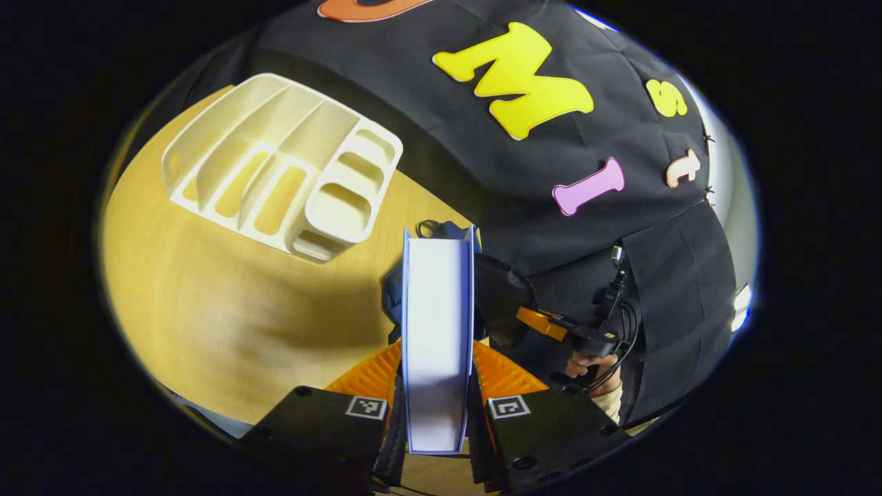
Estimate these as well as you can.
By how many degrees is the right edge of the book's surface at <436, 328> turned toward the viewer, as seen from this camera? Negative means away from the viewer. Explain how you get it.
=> Normal (right, down, forward): (0.05, -0.27, -0.96)
Result: -2
